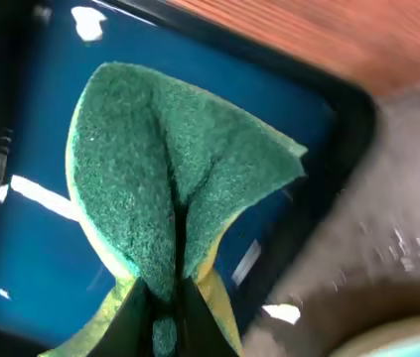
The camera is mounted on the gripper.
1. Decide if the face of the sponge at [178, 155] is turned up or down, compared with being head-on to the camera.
Up.
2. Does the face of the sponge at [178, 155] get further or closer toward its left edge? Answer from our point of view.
Closer.
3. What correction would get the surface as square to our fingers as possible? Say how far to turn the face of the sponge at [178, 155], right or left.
Turn it 8 degrees left.
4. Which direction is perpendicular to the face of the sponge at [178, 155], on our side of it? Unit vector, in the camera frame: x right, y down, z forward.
x=0.25, y=-0.15, z=-0.96
